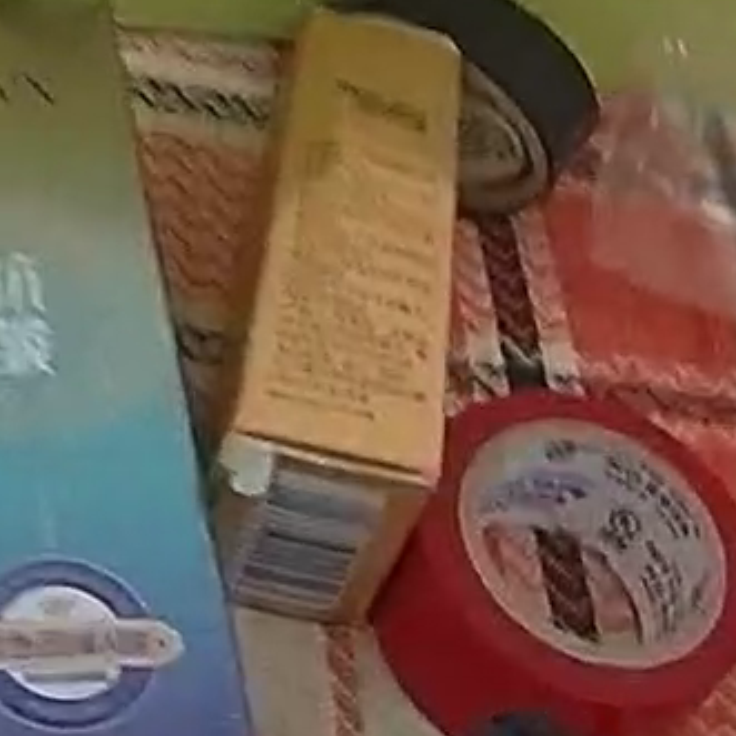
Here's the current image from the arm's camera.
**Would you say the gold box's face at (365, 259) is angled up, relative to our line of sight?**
Yes.

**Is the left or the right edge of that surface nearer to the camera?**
Left.

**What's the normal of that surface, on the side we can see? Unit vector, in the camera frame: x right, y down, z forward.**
(0.25, -0.63, -0.73)

